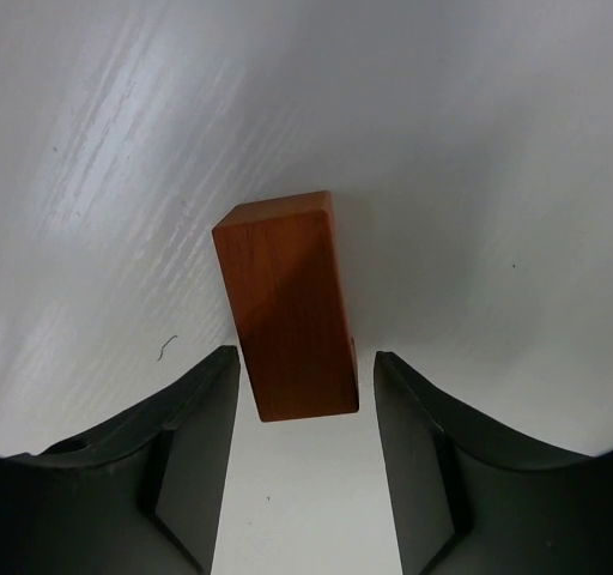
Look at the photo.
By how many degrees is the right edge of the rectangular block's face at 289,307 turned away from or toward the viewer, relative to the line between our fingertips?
6 degrees toward.

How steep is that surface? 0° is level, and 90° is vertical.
3 degrees.

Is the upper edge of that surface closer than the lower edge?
Yes.

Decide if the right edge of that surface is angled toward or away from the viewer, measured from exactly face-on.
Toward.

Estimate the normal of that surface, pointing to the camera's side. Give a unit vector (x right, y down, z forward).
x=-0.11, y=0.33, z=-0.94

